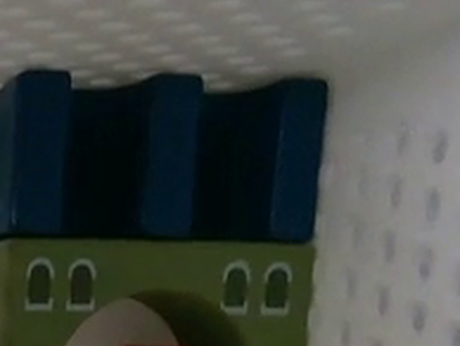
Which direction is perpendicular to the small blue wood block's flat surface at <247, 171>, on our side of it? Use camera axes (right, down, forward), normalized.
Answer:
[-0.52, -0.14, -0.84]
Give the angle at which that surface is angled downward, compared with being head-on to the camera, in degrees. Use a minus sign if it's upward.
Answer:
-9
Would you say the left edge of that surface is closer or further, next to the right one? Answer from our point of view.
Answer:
Further.
